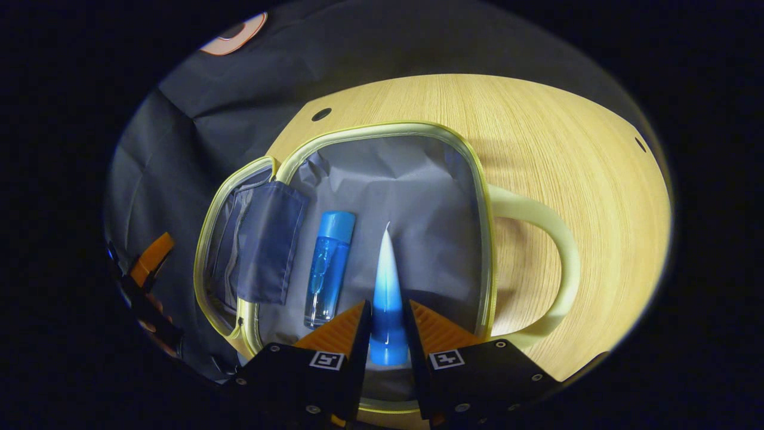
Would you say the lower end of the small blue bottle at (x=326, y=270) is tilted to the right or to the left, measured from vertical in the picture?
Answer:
to the left
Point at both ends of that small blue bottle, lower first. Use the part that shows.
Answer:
(x=318, y=330) and (x=339, y=210)
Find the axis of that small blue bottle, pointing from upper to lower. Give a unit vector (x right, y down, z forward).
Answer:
[-0.13, 0.93, -0.33]
